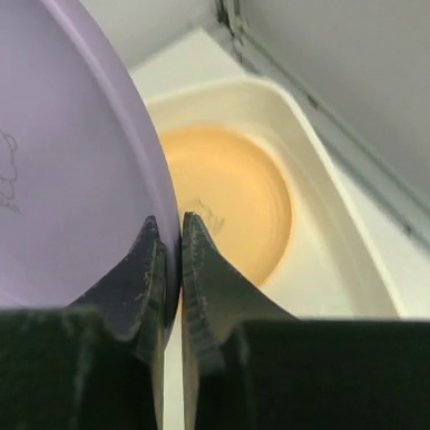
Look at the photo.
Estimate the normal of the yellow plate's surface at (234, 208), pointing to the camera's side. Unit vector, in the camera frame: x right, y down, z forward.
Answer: [-0.13, -0.36, -0.92]
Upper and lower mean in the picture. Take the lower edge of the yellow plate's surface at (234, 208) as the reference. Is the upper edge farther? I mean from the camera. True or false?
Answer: True
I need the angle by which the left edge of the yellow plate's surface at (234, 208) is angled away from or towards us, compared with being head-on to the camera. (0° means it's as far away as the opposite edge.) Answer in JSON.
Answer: {"direction": "away", "degrees": 6}
